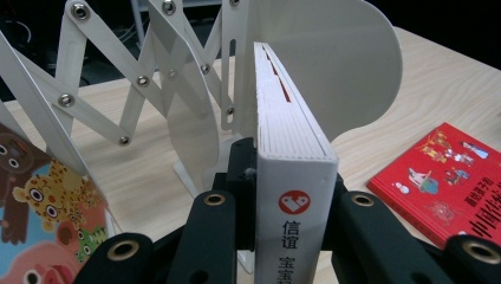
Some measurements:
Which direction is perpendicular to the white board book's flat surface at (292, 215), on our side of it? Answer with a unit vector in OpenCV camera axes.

[-0.04, 0.45, -0.89]

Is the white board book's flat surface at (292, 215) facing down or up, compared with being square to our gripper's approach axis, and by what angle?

Down by 9 deg.

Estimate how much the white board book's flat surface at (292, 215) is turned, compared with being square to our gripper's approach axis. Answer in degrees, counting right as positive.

-2

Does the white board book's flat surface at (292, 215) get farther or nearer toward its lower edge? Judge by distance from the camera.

Farther.

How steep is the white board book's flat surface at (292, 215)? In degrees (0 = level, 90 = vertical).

72 deg.

